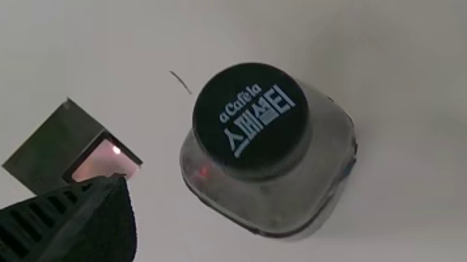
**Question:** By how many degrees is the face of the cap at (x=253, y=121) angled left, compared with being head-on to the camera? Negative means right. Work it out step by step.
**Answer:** Normal (right, down, forward): x=-0.17, y=-0.26, z=-0.95
Result: 8

